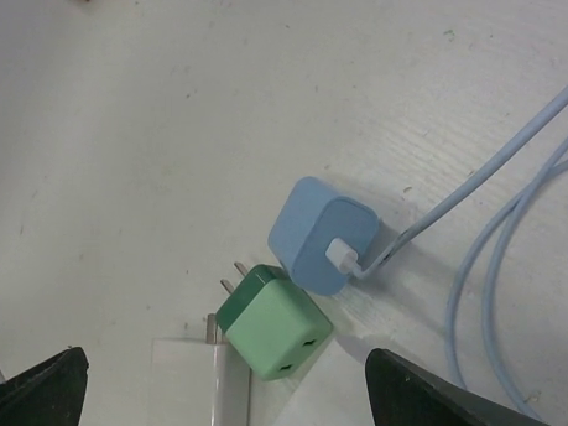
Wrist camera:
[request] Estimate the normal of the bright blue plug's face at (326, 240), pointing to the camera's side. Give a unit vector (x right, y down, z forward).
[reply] x=0.27, y=0.26, z=-0.93
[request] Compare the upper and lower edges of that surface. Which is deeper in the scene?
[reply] lower
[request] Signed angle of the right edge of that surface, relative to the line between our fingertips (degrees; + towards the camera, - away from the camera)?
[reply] -10
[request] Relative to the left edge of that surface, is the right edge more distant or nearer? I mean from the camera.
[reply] more distant
